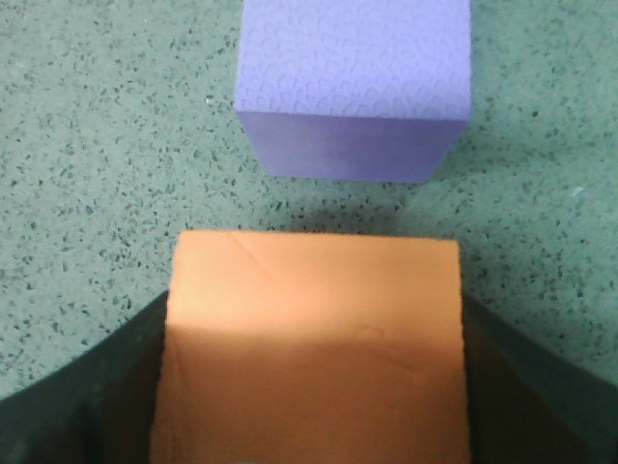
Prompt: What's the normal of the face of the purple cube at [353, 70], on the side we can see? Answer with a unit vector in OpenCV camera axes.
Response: [-0.06, -0.18, -0.98]

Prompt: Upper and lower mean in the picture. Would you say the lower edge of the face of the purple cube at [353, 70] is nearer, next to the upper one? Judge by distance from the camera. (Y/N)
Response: Y

